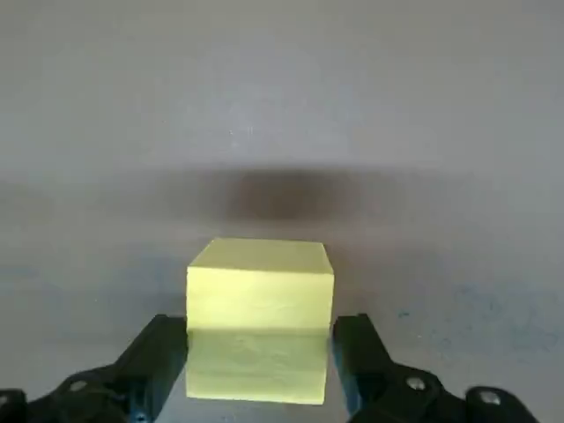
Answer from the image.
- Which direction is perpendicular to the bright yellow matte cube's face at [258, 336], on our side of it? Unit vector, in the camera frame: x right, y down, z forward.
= x=-0.02, y=0.08, z=-1.00
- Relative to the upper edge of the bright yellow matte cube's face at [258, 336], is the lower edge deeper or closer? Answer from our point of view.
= deeper
